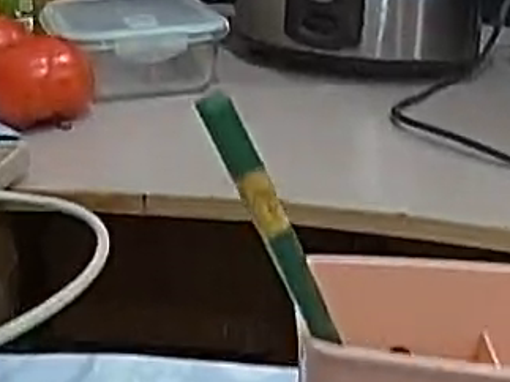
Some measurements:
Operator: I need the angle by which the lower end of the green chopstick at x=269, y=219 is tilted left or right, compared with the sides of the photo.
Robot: 25° right
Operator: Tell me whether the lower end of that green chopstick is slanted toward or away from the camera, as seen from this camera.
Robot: Away
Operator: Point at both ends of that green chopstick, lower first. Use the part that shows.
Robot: x=328, y=347 and x=208, y=93
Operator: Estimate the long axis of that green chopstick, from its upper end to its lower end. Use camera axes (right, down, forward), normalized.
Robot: [0.35, 0.76, 0.54]
